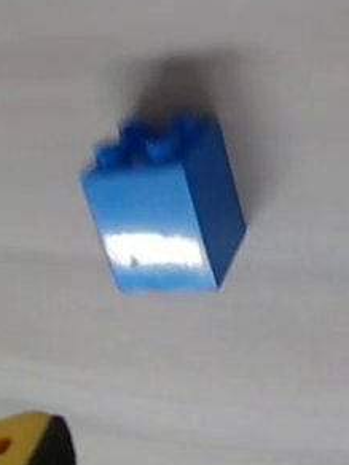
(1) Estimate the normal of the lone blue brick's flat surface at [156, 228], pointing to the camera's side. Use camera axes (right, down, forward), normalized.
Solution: x=-0.32, y=0.49, z=-0.81
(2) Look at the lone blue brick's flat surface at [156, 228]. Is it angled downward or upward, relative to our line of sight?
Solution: Down
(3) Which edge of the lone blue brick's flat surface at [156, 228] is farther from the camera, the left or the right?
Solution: Left
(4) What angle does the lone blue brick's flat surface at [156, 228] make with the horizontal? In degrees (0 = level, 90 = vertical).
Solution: 2 degrees
